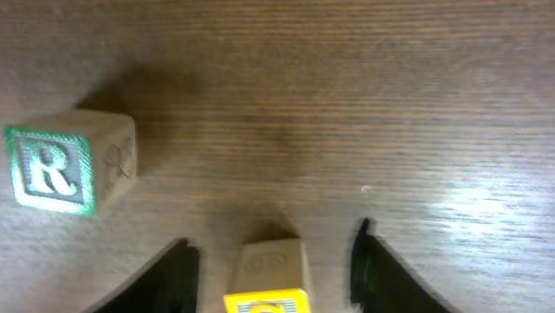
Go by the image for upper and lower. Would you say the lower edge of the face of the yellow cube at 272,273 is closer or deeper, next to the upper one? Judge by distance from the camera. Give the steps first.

Normal (right, down, forward): (-0.19, -0.92, -0.34)
Result: Closer

